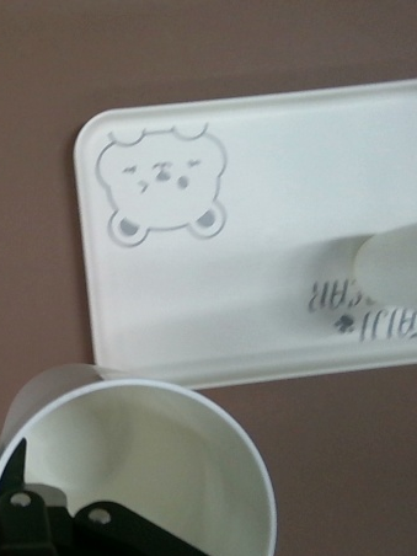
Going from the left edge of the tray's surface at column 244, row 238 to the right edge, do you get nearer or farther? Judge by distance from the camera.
farther

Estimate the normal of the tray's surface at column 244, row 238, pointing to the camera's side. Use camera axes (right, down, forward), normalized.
[0.39, 0.00, -0.92]

